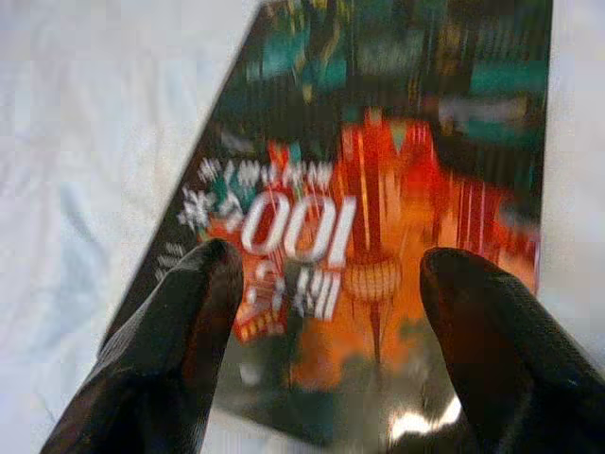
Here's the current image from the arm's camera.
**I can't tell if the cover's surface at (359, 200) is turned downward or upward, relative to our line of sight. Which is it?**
Up.

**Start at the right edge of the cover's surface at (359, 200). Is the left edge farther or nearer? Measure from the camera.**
Farther.

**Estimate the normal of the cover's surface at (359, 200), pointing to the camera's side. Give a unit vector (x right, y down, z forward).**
x=-0.36, y=-0.42, z=-0.84

